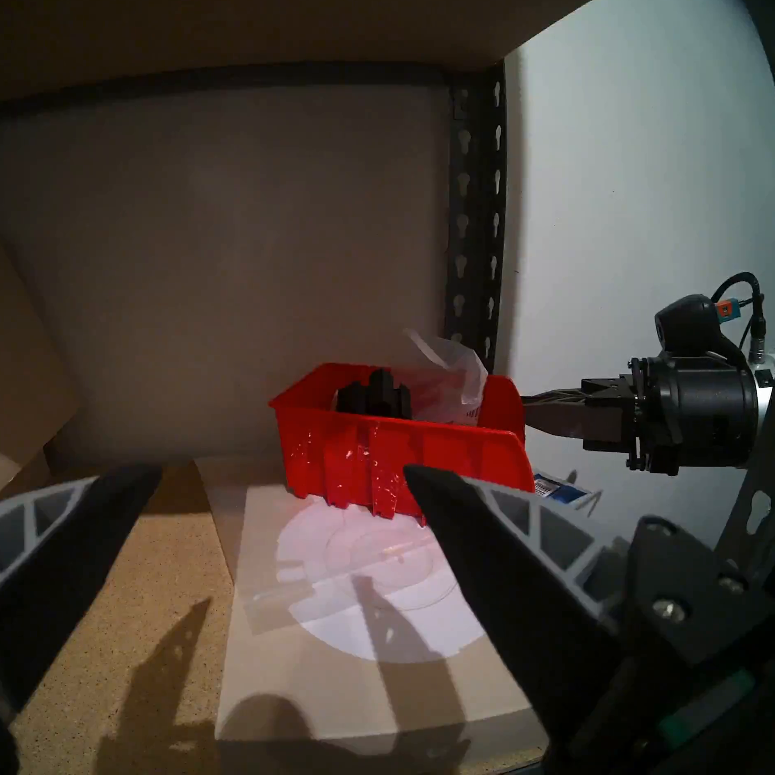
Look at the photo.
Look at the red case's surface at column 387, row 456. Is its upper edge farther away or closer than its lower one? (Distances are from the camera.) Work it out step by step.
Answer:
Normal (right, down, forward): [-0.20, 0.46, -0.87]
Result: closer
